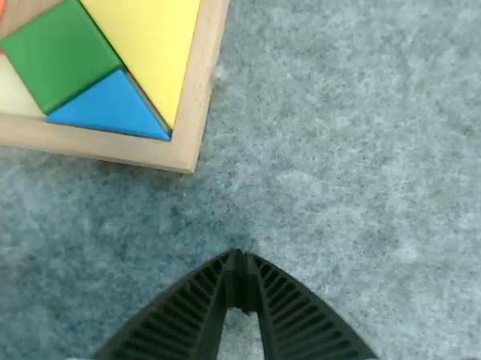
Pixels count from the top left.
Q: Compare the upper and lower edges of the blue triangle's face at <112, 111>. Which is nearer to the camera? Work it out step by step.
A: Normal (right, down, forward): (-0.05, -0.17, -0.98)
Result: the lower edge
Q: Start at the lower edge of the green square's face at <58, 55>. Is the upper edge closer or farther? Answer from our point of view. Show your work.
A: Normal (right, down, forward): (-0.05, -0.18, -0.98)
Result: farther
